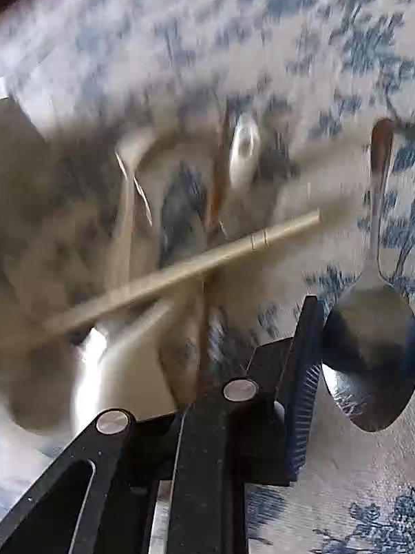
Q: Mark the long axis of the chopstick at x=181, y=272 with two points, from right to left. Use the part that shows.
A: x=322, y=214 and x=44, y=330
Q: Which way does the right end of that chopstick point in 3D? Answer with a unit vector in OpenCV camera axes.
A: [0.90, -0.37, -0.24]
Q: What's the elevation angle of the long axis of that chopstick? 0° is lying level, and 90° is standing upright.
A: 3°
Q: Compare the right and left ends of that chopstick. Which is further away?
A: left
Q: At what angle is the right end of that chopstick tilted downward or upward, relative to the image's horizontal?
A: 23° up
